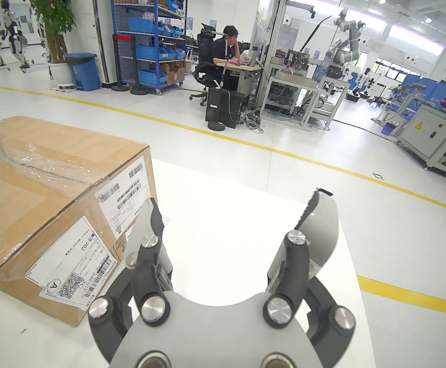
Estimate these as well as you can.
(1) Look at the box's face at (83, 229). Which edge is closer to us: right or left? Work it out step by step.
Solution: Normal (right, down, forward): x=0.95, y=0.26, z=-0.19
Result: The left edge
